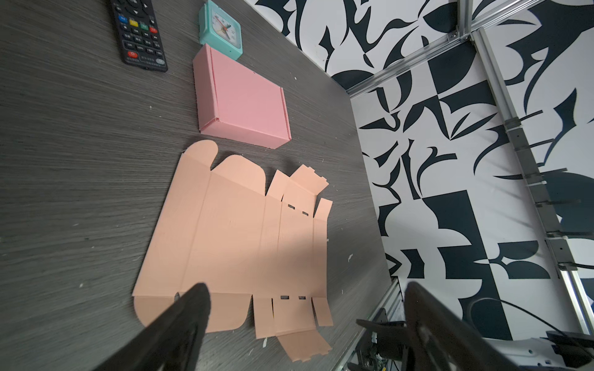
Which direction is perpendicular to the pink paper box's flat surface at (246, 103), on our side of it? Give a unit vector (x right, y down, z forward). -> (0.78, -0.21, -0.58)
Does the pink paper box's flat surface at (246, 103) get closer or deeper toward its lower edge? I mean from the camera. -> closer
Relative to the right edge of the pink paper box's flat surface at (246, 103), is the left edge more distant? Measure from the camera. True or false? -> false
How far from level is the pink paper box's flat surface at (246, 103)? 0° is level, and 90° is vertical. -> 2 degrees
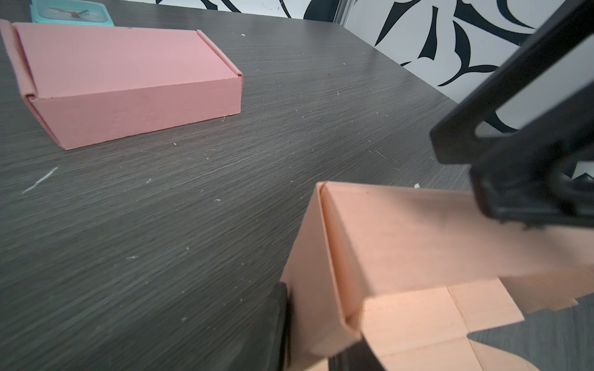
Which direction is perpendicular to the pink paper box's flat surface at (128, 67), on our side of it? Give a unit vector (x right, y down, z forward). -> (0.27, -0.60, -0.75)
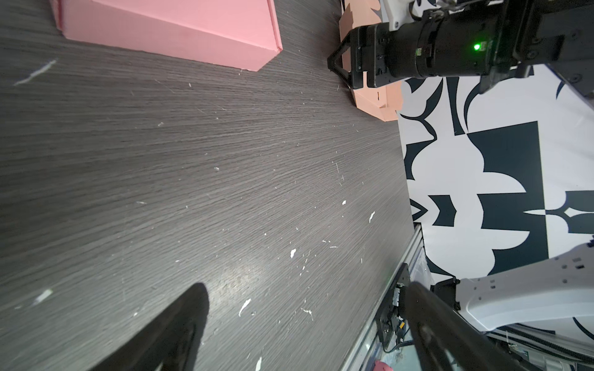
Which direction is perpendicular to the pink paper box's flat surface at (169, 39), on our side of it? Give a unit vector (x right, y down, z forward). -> (0.24, 0.96, 0.13)
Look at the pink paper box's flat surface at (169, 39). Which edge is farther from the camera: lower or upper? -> lower
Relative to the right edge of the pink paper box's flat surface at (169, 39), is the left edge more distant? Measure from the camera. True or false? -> false
